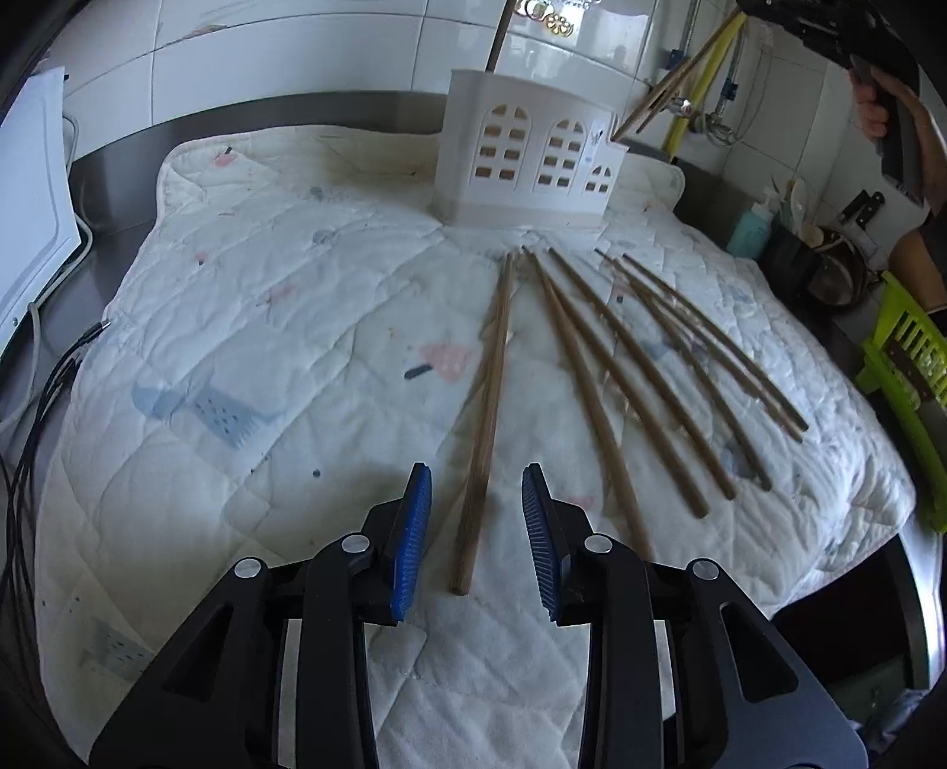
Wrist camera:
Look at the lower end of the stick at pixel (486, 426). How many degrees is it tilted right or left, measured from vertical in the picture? 9° left
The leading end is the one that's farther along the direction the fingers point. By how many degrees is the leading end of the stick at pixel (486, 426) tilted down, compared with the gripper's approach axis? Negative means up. -31
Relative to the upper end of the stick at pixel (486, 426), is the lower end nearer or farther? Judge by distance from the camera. nearer
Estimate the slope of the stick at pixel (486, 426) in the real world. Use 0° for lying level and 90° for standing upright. 1°
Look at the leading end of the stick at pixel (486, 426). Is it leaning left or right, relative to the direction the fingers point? right
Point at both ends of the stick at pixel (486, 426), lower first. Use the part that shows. (459, 594) and (511, 255)
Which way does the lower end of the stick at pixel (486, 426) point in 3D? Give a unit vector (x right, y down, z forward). [-0.14, 0.72, -0.67]
